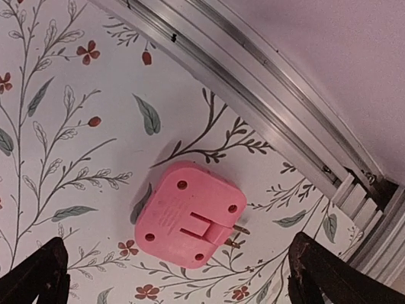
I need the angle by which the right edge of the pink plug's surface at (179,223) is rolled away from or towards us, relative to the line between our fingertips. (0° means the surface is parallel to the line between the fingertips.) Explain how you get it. Normal (right, down, forward): [0.19, 0.23, -0.95]
Line between the fingertips: [0.99, -0.03, 0.10]
Result: 5 deg away
